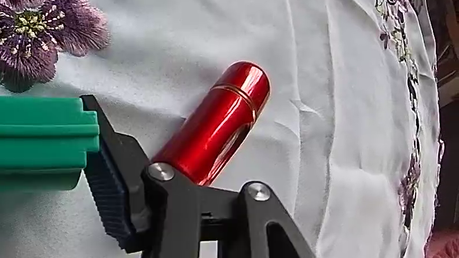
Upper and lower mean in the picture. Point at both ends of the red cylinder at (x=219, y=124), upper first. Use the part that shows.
(x=256, y=64) and (x=177, y=181)
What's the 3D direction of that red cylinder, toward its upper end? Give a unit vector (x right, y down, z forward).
(0.45, -0.68, 0.58)
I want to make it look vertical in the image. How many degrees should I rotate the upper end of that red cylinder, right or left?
turn it left by 34 degrees
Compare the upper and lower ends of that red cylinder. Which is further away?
the upper end
